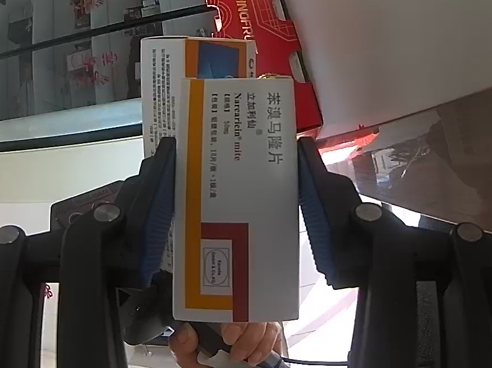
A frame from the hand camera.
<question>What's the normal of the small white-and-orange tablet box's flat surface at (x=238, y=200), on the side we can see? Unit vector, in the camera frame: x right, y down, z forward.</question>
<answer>[0.02, -0.04, -1.00]</answer>
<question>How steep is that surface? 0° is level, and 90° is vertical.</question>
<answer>87°</answer>
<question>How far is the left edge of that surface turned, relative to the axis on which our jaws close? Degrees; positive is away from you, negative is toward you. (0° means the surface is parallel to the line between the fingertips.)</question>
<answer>0</answer>
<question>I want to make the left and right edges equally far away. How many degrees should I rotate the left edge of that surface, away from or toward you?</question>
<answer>0°</answer>
